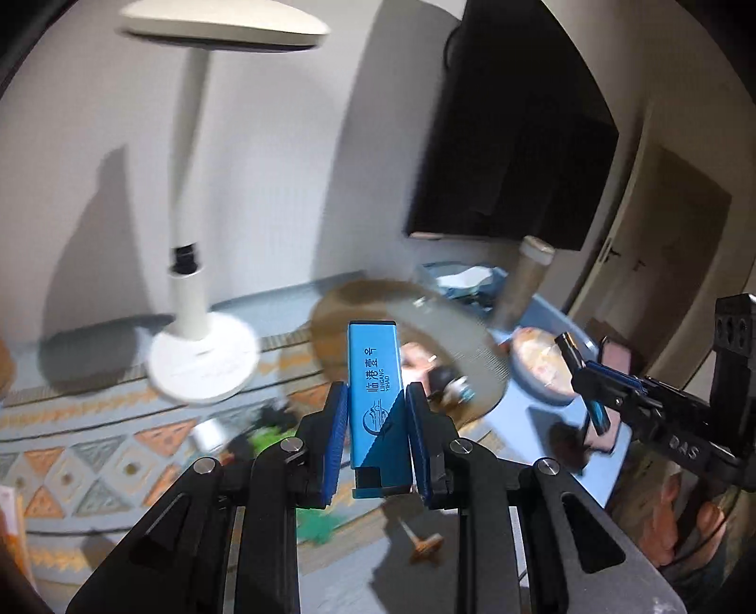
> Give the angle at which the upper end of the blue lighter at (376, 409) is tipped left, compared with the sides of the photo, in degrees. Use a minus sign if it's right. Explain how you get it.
Ends: upper (369, 320); lower (384, 497)
Result: 5
